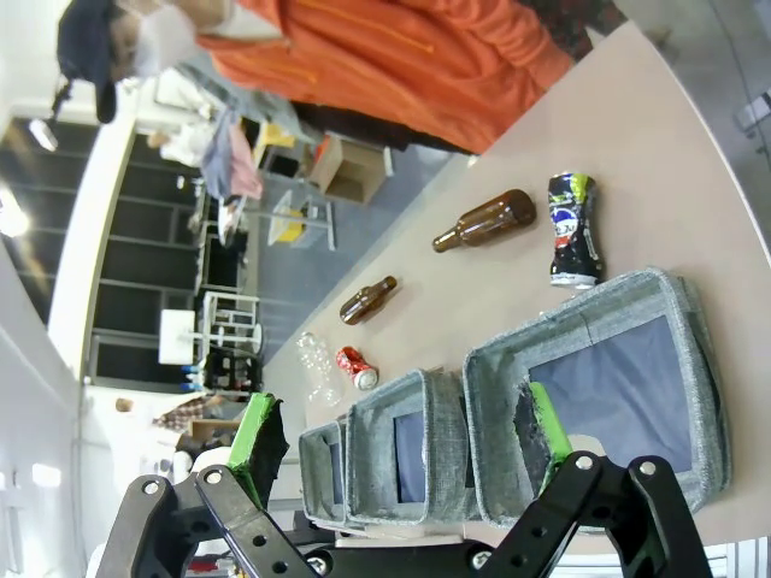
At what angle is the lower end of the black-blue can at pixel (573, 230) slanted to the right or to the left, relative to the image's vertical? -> right by 4 degrees
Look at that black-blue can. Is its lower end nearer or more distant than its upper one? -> nearer
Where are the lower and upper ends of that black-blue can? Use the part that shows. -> (575, 287) and (569, 174)
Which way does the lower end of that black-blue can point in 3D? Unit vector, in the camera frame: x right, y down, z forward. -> (-0.01, 1.00, -0.09)
